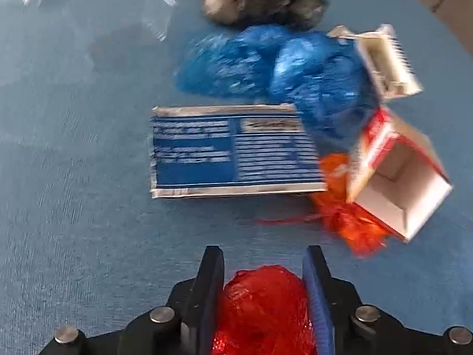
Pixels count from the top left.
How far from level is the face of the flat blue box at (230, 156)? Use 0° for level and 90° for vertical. 4 deg
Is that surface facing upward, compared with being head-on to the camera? yes
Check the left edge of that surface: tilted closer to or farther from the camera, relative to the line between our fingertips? closer to the camera
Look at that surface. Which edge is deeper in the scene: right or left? the right edge
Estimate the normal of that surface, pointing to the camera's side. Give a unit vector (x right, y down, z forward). (0.16, -0.44, -0.88)
